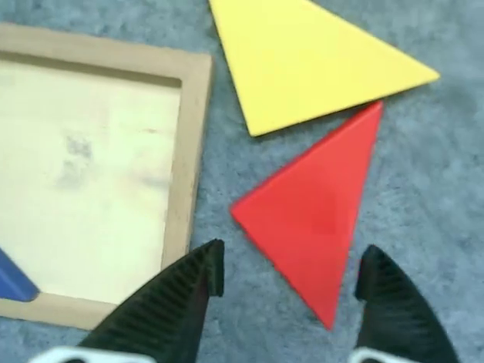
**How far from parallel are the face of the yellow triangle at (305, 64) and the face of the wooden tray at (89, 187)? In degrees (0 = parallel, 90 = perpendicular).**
1 degree

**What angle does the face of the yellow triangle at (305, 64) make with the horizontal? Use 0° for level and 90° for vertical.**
2 degrees

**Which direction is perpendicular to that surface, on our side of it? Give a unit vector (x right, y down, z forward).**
(-0.05, 0.24, -0.97)

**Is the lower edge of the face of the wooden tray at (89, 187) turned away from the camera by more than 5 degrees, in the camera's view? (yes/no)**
Yes

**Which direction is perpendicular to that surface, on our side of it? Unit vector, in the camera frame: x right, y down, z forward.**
(-0.04, 0.26, -0.96)

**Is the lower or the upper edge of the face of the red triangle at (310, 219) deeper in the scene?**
Lower

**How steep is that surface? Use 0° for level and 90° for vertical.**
1 degree

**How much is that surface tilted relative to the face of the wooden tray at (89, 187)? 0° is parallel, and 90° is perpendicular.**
1 degree

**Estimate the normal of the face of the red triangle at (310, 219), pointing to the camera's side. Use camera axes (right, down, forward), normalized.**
(-0.05, 0.27, -0.96)

